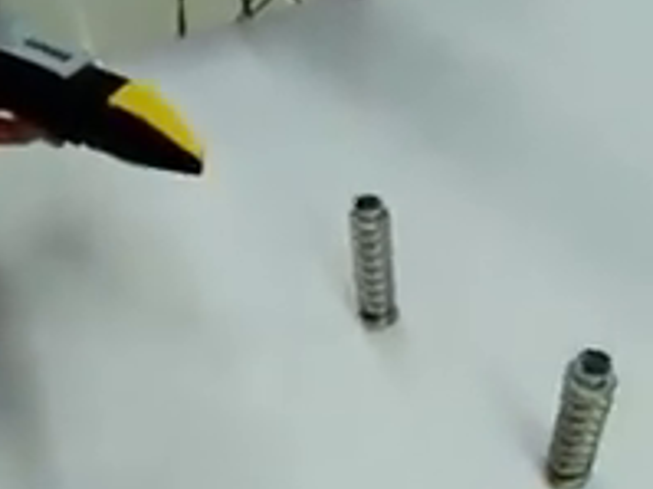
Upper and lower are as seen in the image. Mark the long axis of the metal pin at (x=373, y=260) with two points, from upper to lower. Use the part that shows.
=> (x=368, y=194) and (x=378, y=327)
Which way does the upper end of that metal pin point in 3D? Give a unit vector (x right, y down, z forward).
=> (-0.10, -0.78, -0.61)
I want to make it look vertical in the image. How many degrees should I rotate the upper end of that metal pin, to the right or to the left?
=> turn it 4 degrees right
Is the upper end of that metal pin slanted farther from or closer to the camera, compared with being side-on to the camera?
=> closer
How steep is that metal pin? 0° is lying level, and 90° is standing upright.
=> 89 degrees
